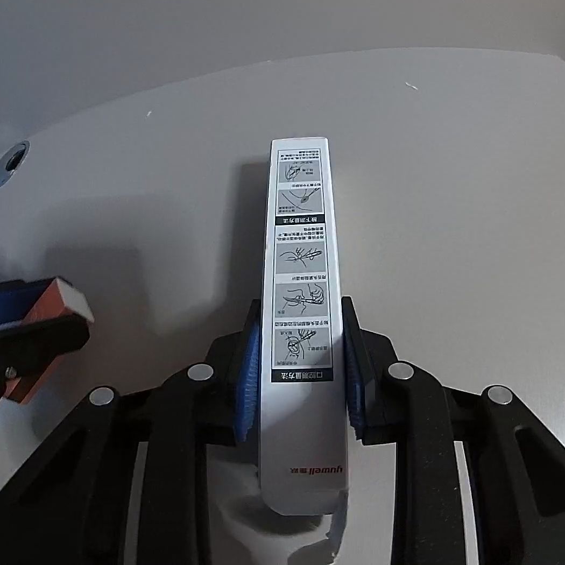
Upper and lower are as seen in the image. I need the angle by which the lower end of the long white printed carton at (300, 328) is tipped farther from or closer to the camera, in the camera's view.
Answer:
Closer by 20 degrees
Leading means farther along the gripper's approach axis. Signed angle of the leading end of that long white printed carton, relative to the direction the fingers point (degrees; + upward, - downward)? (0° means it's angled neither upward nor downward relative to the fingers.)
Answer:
44
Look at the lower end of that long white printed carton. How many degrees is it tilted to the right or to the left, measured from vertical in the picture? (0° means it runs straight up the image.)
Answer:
Right by 1 degree
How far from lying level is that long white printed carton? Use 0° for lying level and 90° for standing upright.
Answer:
1 degree
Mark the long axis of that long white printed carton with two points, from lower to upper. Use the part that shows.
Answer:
(303, 515) and (297, 137)
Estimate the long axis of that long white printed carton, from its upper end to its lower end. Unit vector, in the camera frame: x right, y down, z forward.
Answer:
x=-0.01, y=0.93, z=-0.37
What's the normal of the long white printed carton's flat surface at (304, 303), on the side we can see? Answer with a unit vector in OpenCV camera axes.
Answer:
x=-0.12, y=-0.38, z=-0.92
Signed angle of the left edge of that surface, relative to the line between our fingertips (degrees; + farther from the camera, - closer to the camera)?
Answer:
4
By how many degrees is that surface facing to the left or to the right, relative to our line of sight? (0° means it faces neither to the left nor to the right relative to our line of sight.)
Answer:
Left by 4 degrees
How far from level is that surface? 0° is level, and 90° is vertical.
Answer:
2 degrees
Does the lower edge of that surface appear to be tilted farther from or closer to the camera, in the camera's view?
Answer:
Closer
